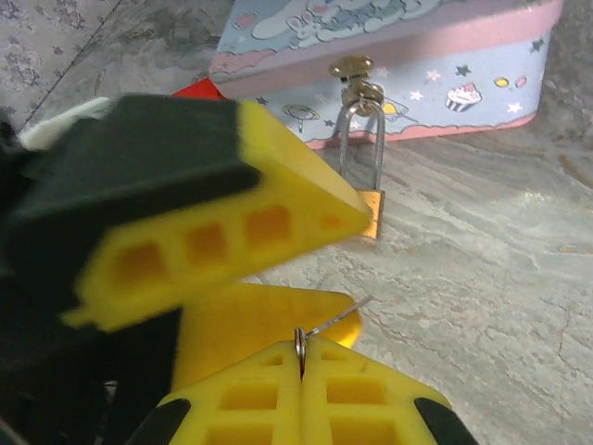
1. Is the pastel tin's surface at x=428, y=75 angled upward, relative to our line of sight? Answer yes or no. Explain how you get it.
Normal (right, down, forward): x=-0.18, y=0.92, z=-0.36
Result: no
